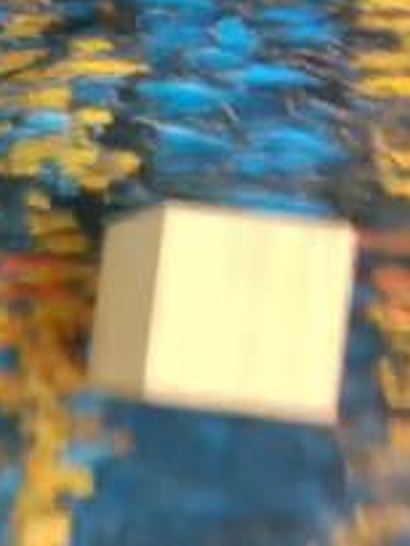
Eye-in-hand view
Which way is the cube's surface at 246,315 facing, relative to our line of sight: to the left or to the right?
To the right.

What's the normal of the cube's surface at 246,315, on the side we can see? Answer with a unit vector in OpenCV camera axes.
[0.34, -0.02, -0.94]

